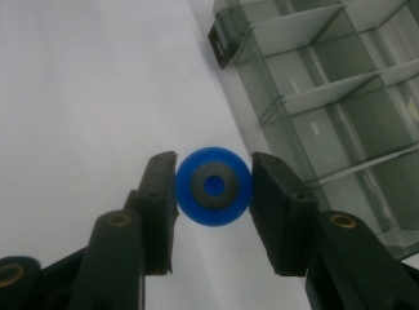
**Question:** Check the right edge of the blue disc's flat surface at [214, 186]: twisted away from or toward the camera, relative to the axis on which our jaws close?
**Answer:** Toward the camera.

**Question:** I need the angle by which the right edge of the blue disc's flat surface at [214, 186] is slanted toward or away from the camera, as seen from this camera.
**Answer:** 3° toward the camera.

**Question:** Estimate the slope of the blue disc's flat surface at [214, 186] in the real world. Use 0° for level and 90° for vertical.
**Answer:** 20°.

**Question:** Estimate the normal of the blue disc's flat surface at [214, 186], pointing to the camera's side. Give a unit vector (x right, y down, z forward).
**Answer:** [-0.06, 0.01, -1.00]

